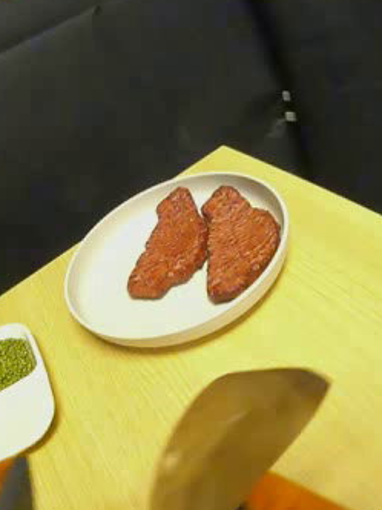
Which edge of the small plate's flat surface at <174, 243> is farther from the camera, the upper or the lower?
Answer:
upper
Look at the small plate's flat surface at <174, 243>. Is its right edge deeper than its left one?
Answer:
no
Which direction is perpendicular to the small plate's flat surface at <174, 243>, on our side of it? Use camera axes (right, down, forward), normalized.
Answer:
(-0.47, -0.61, -0.64)
